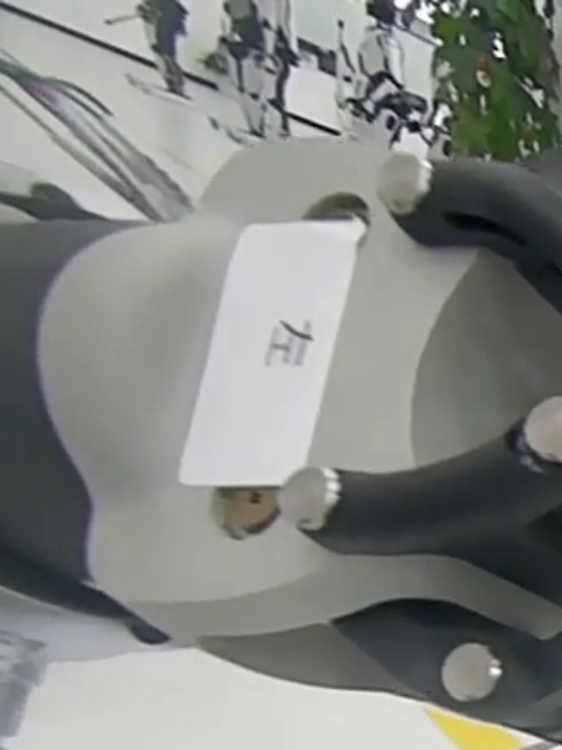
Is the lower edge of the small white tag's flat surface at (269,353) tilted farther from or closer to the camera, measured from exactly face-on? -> closer
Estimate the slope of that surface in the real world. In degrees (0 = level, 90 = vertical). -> 61°
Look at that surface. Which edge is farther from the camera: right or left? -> left
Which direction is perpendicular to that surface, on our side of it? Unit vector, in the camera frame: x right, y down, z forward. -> [-0.74, -0.46, -0.49]
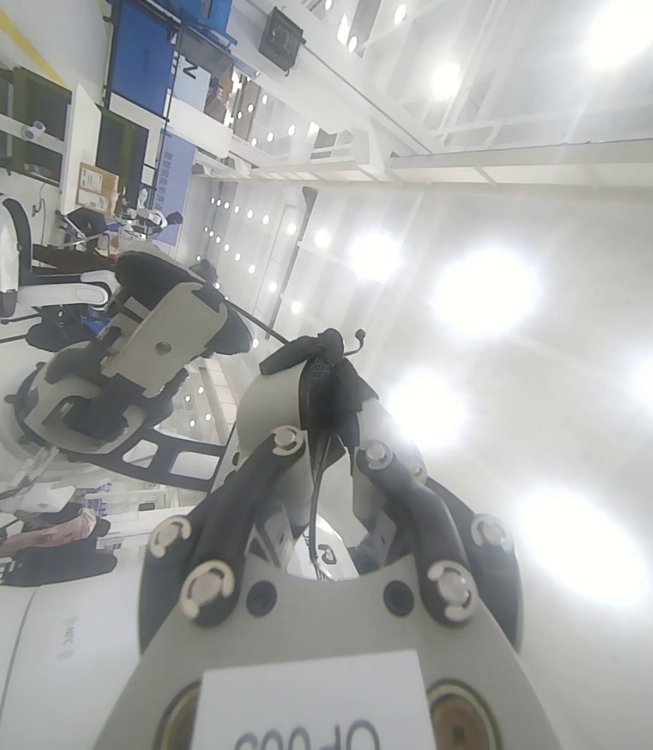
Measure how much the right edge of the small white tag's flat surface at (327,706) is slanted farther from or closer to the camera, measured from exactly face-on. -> 3° farther
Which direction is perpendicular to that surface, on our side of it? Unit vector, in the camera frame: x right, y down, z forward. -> [0.04, -0.65, -0.76]
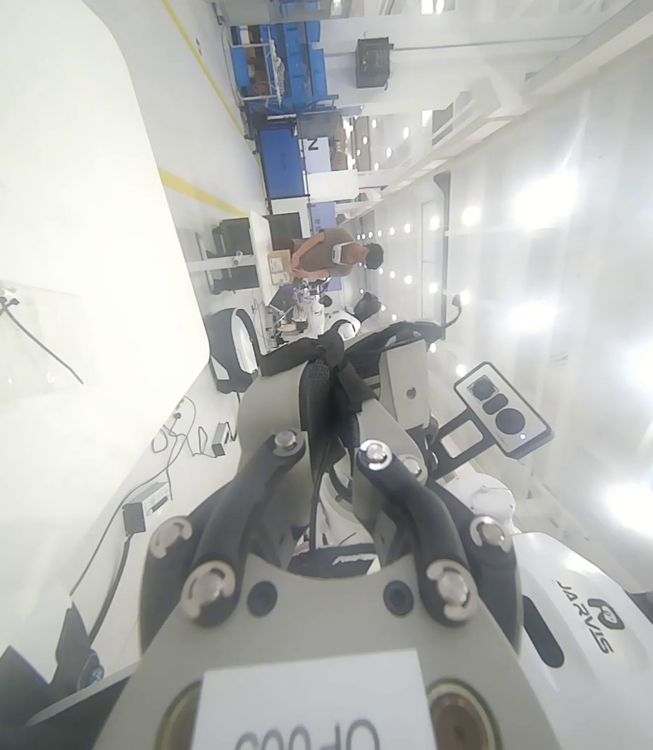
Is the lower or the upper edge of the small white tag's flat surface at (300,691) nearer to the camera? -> lower
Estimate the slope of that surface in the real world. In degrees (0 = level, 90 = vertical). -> 85°
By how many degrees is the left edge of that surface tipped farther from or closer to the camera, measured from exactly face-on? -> 4° farther
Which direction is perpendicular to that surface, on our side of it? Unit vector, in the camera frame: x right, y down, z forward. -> [-0.02, -0.85, -0.52]
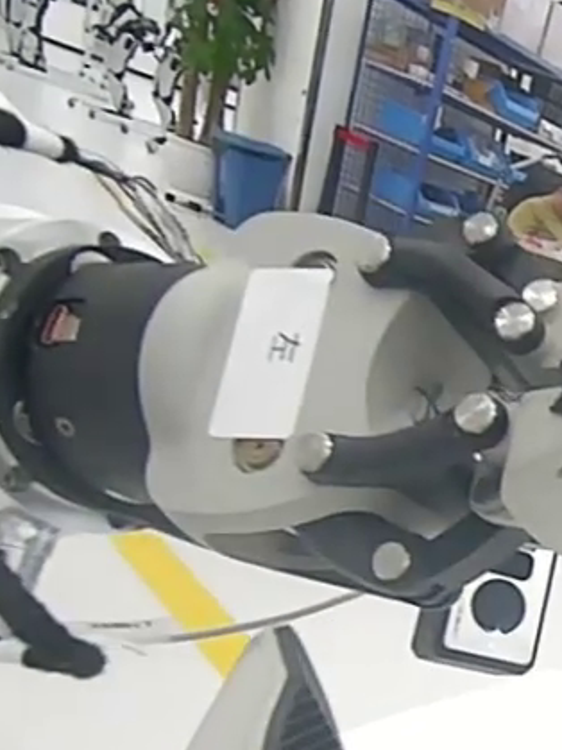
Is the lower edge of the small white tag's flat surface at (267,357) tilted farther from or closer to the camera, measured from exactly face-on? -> closer
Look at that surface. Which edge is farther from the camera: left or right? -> left
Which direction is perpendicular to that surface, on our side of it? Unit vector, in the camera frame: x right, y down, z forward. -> [-0.56, -0.45, -0.70]
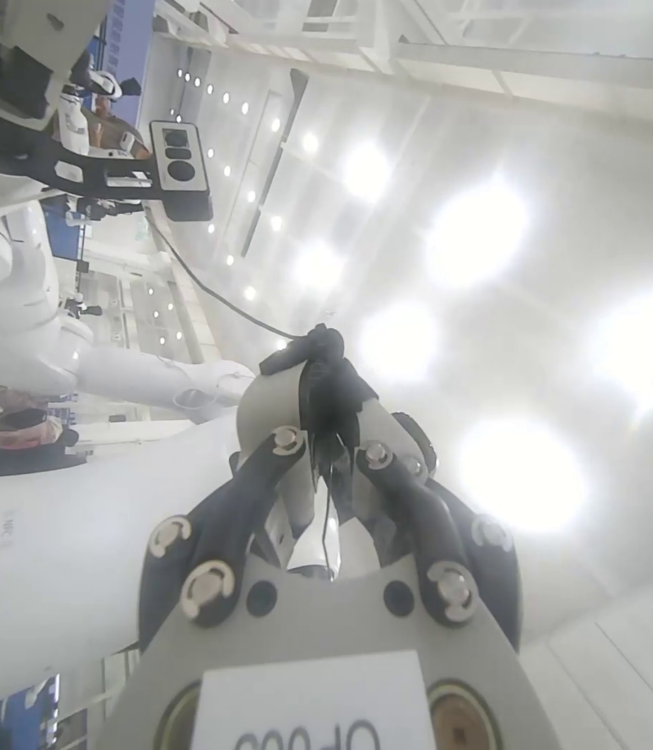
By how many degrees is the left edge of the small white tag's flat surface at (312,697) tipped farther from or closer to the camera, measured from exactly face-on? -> 1° closer
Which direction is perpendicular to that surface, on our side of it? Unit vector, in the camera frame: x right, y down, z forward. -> [0.05, -0.80, -0.59]
